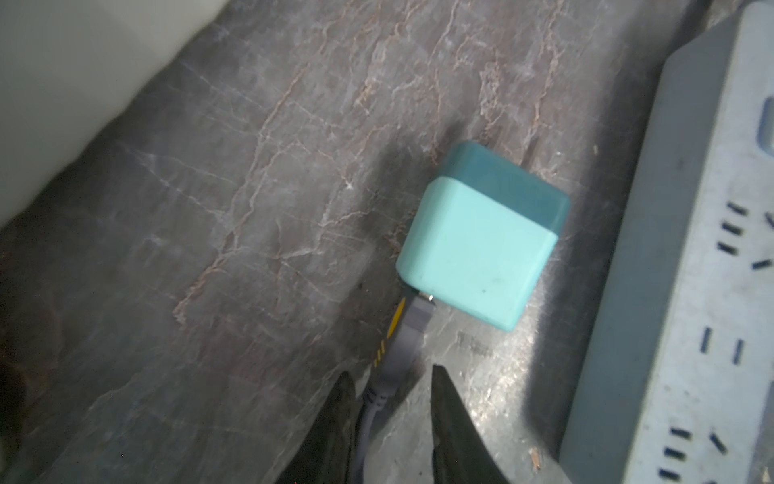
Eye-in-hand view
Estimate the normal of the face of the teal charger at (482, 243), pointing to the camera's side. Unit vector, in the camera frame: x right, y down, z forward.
[0.03, 0.04, -1.00]
